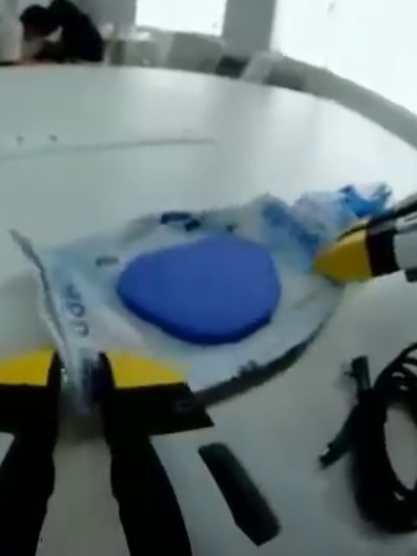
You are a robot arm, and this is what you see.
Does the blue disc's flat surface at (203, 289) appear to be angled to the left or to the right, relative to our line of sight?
right
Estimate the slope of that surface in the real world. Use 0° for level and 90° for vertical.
0 deg
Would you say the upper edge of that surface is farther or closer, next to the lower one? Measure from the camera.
farther
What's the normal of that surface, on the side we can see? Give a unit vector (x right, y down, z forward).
(0.30, -0.70, -0.64)
